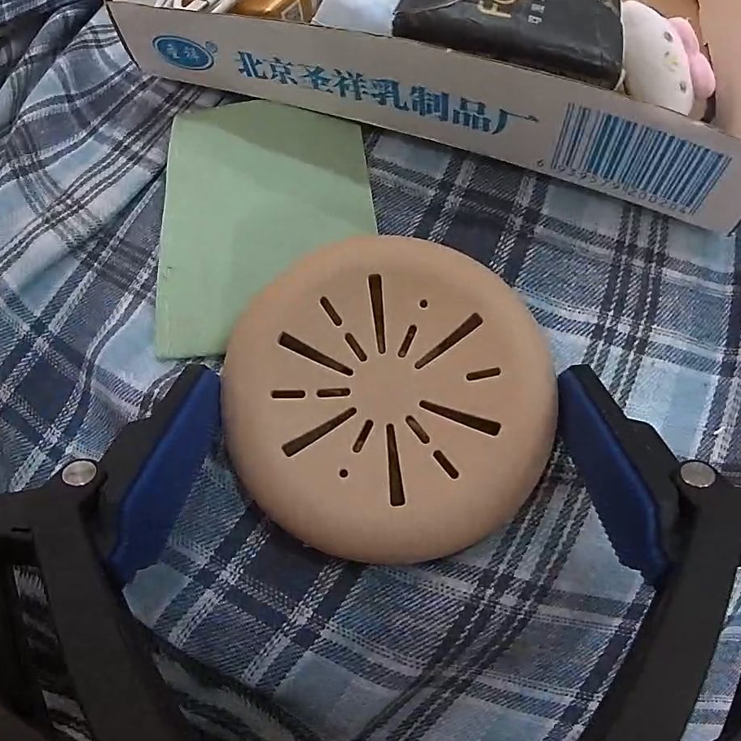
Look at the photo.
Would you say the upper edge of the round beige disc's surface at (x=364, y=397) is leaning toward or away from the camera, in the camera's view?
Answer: away from the camera
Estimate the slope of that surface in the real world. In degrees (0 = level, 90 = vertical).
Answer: 2°
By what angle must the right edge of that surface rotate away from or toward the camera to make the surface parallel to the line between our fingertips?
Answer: turn it 3° away from the camera
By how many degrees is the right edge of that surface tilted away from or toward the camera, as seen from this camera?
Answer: 6° toward the camera
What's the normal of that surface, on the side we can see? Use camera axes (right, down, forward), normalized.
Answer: [-0.08, -0.27, -0.96]
